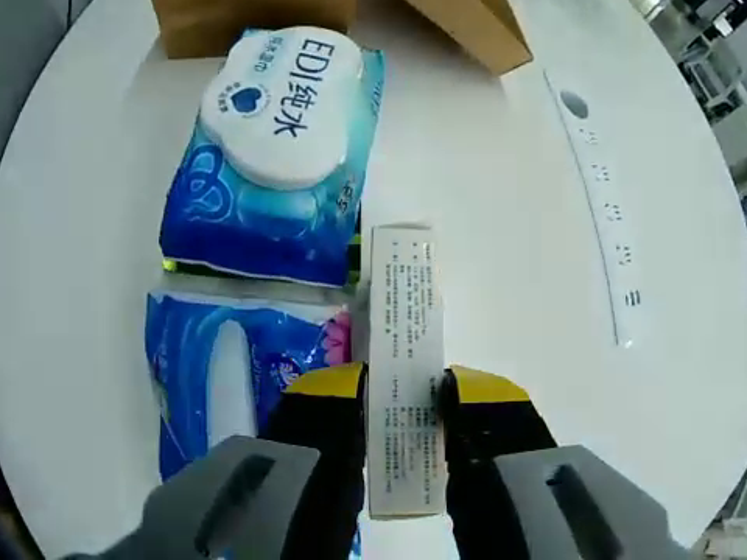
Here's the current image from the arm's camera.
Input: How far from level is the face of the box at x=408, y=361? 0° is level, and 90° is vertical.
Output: 15 degrees
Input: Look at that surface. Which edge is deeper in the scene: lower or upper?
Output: Upper
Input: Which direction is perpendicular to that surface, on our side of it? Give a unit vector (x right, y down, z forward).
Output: [0.06, -0.40, -0.91]
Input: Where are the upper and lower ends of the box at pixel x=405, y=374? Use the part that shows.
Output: x=406, y=226 and x=405, y=518
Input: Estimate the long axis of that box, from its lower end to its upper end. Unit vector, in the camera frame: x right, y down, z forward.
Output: [0.05, -0.92, 0.40]
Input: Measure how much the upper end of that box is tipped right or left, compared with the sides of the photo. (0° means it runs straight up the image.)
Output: 0 degrees
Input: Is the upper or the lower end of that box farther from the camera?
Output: Upper
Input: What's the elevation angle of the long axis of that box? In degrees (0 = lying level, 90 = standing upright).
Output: 13 degrees
